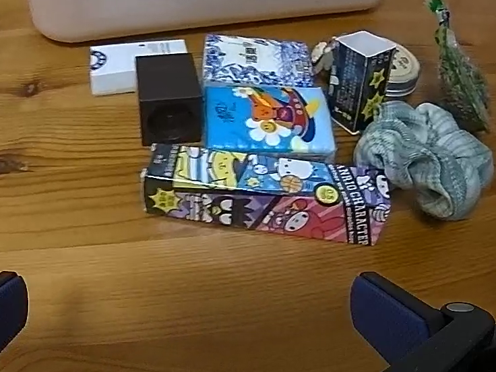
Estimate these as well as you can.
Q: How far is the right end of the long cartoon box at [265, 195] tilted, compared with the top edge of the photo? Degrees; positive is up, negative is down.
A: -9
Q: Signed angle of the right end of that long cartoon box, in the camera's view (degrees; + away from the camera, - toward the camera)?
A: 4
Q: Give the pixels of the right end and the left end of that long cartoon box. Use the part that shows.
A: [388, 214] and [142, 175]
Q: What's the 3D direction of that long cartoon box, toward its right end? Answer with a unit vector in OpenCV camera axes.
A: (0.99, 0.16, 0.03)
